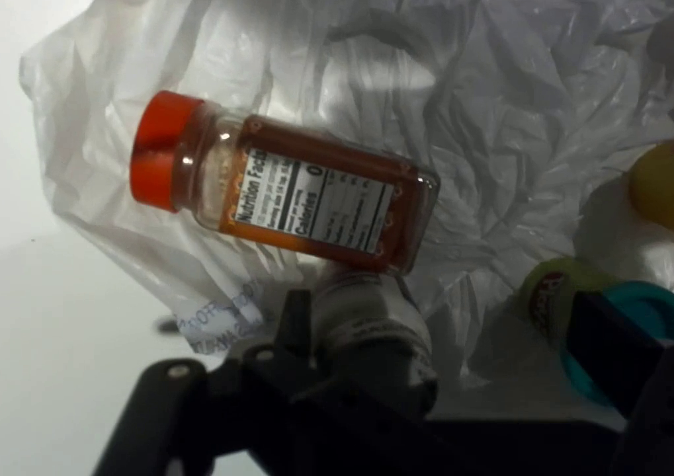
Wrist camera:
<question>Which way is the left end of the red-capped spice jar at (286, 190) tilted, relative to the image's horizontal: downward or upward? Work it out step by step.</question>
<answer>Ends: left (133, 143); right (426, 232)
Result: upward</answer>
